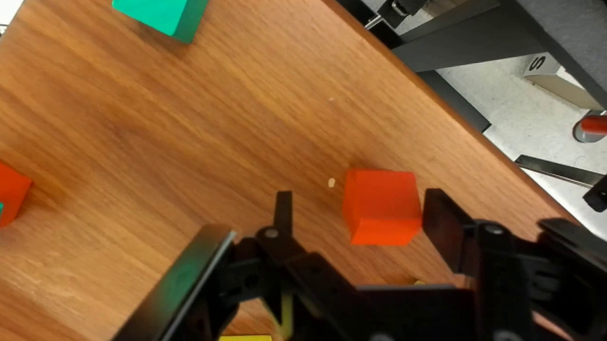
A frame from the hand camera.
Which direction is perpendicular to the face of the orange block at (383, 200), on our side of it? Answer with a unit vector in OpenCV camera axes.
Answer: (0.03, -0.58, -0.81)
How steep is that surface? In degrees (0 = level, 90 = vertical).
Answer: 48 degrees
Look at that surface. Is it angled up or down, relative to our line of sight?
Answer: up
